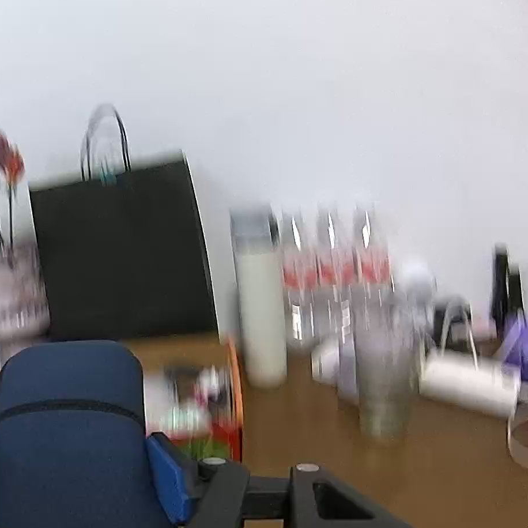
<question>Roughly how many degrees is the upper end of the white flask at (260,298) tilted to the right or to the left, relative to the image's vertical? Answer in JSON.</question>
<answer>{"direction": "left", "degrees": 5}</answer>
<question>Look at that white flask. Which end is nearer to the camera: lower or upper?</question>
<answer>Upper.</answer>
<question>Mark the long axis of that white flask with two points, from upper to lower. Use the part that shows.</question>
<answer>(250,208) and (265,388)</answer>
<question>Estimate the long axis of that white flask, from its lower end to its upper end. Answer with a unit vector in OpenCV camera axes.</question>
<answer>(-0.09, -0.98, -0.19)</answer>
